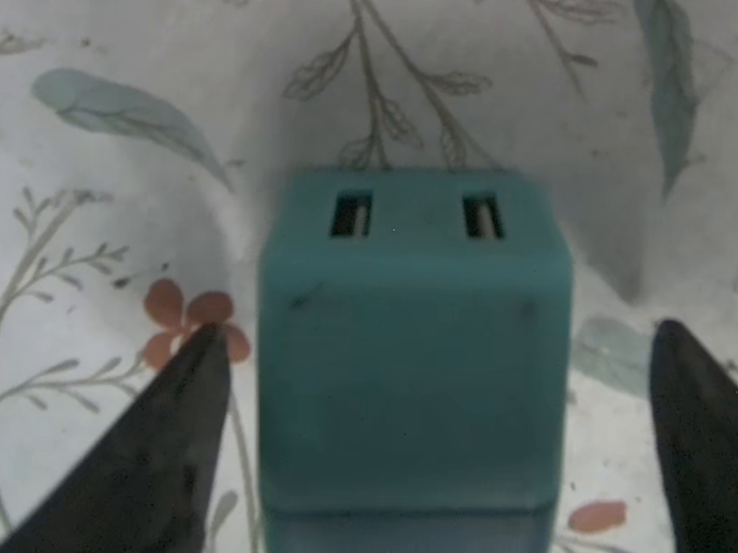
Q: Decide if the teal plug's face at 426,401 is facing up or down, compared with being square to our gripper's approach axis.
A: up
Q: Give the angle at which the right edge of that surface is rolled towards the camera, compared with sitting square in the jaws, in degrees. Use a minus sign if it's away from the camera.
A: -3
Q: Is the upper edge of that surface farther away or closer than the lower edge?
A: closer
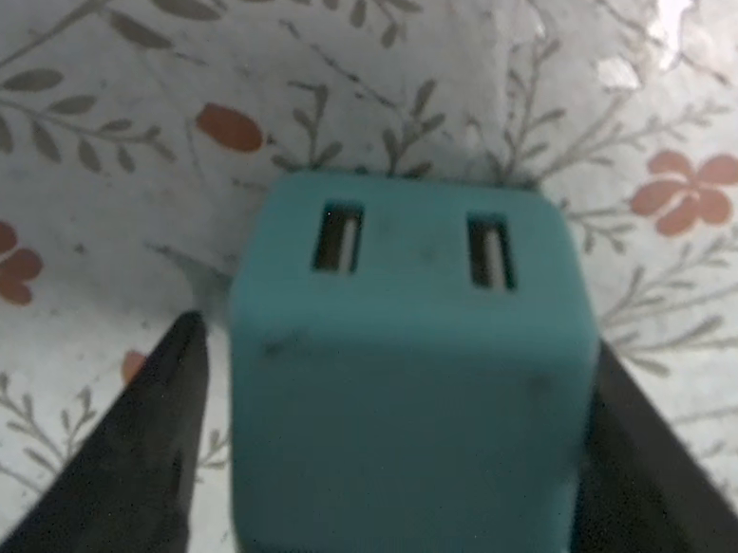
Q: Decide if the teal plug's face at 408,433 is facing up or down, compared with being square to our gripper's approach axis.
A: up
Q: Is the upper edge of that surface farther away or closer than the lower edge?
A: closer
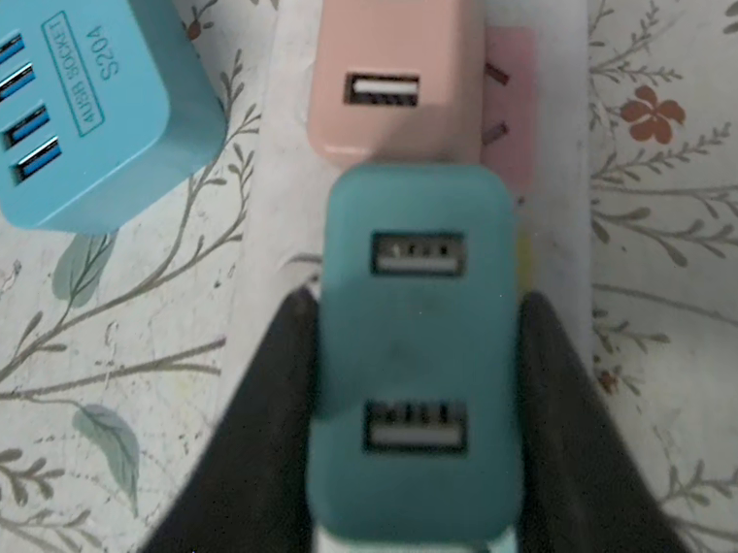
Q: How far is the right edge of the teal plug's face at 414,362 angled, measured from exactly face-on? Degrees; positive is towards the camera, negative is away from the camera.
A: 3
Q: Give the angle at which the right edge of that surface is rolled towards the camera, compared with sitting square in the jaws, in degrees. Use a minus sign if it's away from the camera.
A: 3
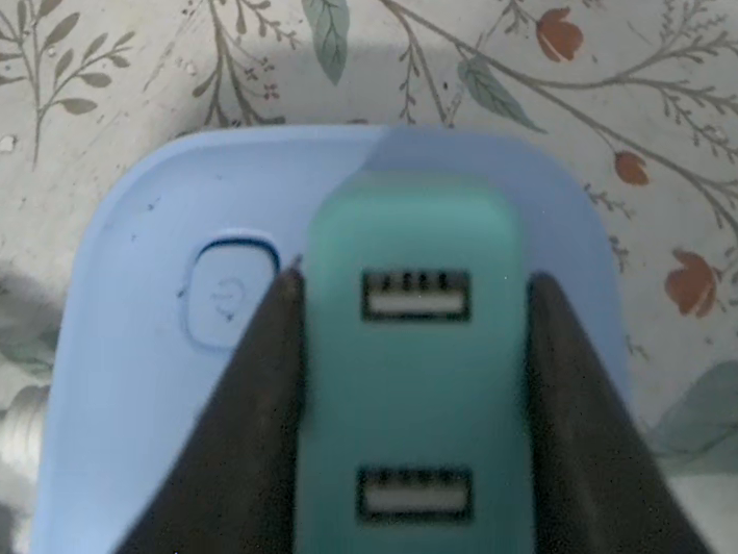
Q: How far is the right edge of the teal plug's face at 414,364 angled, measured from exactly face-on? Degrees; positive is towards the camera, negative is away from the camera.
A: 0
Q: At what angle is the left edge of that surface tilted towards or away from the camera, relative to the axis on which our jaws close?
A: 0°
